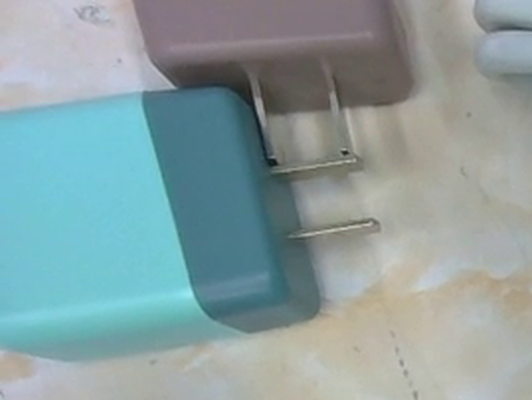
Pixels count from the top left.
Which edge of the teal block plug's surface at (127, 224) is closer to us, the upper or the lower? Lower.
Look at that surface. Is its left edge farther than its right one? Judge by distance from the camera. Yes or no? Yes.
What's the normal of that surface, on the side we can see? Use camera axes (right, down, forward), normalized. [-0.29, -0.25, -0.92]
